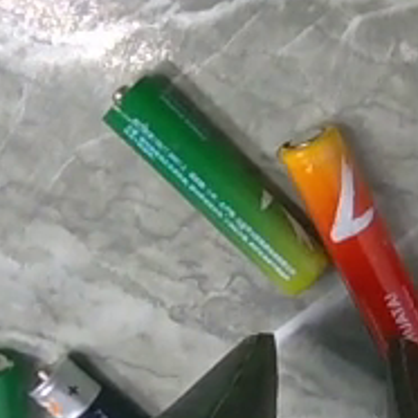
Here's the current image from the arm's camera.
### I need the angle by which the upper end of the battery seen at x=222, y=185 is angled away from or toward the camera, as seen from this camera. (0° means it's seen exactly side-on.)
5° toward.

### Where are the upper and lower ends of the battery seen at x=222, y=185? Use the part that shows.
x=125, y=85 and x=314, y=280

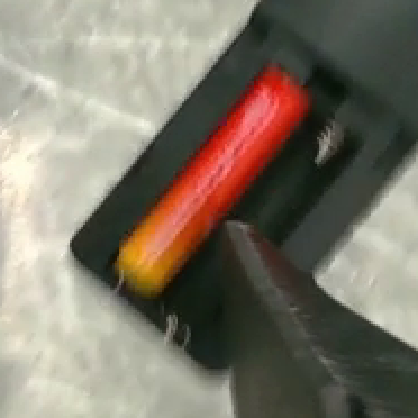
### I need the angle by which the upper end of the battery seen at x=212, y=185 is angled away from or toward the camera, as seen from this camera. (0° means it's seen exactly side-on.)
1° away.

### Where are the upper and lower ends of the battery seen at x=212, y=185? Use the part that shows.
x=297, y=82 and x=128, y=287

